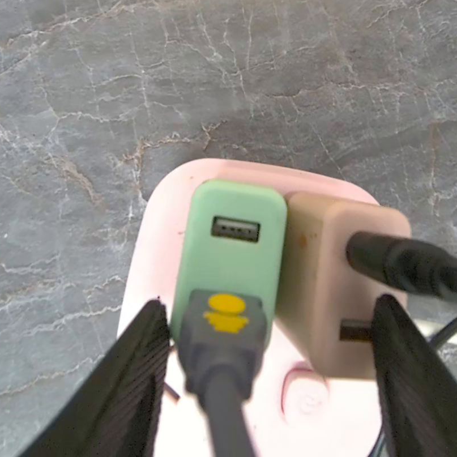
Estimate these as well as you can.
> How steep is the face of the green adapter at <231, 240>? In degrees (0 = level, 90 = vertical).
5 deg
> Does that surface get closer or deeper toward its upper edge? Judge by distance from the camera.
closer
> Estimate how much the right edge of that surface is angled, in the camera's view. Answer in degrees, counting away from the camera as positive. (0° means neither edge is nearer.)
2
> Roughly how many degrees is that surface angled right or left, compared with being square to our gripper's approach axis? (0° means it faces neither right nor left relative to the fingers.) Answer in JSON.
{"direction": "right", "degrees": 8}
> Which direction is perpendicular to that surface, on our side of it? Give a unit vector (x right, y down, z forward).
[0.02, 0.14, -0.99]
